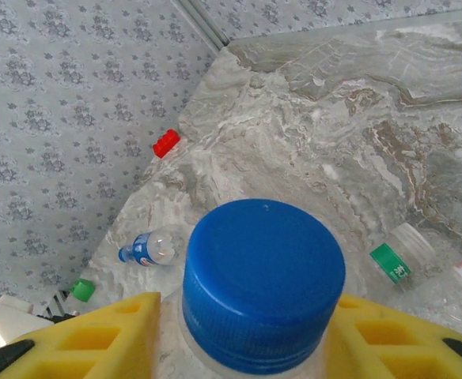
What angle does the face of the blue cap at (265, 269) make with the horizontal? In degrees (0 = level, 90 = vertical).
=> 40°
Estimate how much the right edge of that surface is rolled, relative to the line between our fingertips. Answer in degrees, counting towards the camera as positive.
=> -3
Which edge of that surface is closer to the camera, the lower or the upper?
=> The lower edge
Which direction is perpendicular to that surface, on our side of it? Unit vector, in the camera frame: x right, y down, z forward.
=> [0.04, -0.74, -0.68]
